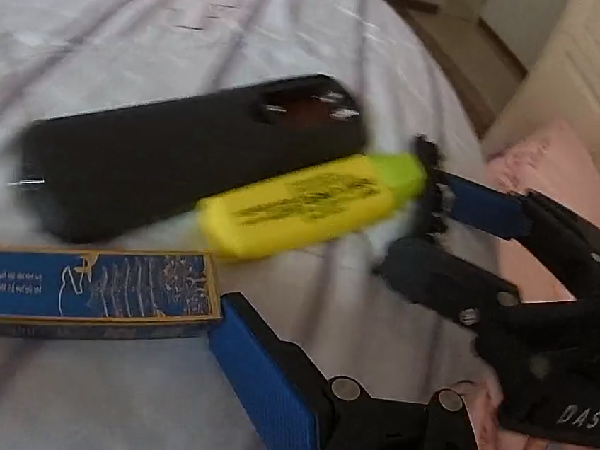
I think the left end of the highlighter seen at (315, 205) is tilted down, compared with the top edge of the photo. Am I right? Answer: yes
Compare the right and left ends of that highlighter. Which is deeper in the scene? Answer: the right end
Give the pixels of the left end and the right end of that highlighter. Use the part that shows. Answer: (201, 235) and (424, 170)
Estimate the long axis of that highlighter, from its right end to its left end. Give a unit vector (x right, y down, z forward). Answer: [-0.78, 0.21, -0.60]
